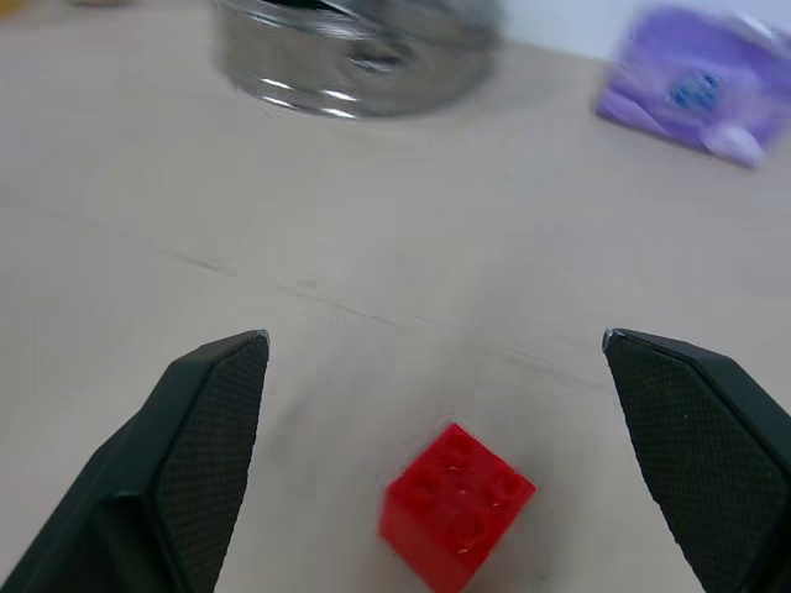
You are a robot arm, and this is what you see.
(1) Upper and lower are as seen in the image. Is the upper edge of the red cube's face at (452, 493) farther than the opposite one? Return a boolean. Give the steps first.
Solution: Normal (right, down, forward): [0.03, -0.63, -0.77]
Result: true
